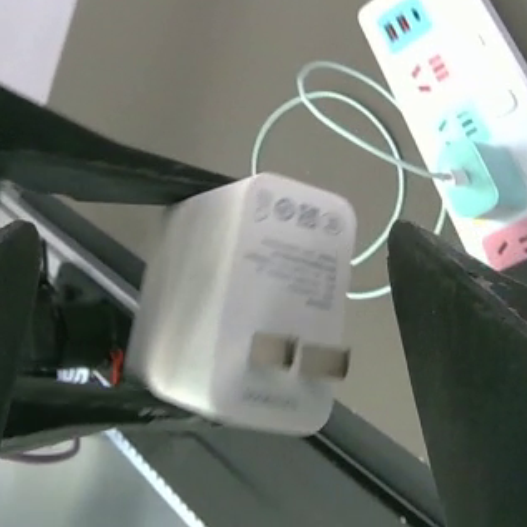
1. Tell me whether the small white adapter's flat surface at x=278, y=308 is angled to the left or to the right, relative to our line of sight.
To the right
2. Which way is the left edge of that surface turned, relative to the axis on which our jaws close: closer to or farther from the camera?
Closer to the camera
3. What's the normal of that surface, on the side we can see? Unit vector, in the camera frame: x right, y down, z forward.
x=0.39, y=-0.03, z=-0.92
